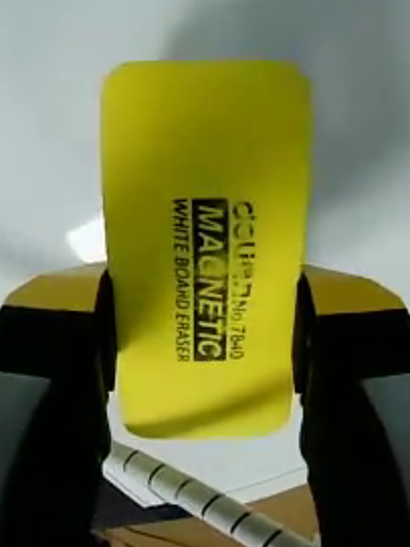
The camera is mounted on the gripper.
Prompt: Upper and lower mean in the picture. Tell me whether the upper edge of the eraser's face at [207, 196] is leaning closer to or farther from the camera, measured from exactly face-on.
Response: Closer

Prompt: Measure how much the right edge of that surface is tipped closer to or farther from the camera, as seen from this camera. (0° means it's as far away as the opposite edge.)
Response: Farther by 2°

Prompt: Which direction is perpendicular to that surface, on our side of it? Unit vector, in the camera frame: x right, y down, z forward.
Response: (0.03, 0.45, -0.89)

